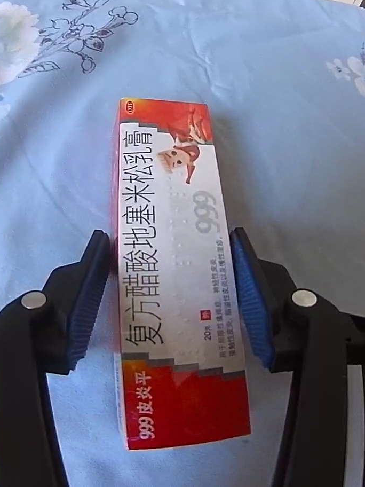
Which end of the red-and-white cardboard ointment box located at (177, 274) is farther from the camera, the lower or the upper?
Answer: Upper.
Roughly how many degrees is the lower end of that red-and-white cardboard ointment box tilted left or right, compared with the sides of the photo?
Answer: Right by 3 degrees.
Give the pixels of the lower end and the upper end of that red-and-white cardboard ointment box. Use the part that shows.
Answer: (186, 448) and (168, 96)
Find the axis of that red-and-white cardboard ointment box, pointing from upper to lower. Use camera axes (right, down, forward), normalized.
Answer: x=0.06, y=0.96, z=-0.28
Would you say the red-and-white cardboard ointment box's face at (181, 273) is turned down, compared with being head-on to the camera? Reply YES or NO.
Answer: NO
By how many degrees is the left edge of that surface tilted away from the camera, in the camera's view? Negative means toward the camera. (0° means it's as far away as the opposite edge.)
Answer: -9
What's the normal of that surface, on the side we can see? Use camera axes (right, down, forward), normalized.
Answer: x=0.16, y=-0.29, z=-0.94
